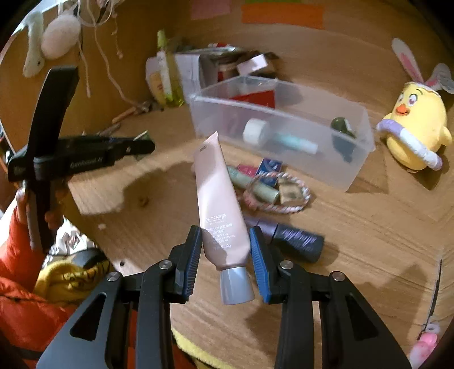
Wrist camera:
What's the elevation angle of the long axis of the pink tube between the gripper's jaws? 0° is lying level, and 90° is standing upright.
8°
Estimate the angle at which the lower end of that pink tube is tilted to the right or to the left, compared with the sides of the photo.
to the right by 12°
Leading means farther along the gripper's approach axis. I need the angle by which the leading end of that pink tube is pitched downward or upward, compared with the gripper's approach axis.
upward by 40°
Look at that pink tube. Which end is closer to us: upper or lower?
the lower end
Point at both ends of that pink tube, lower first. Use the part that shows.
(239, 303) and (204, 134)
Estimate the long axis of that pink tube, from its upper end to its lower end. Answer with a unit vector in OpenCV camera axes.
x=0.20, y=0.79, z=-0.59
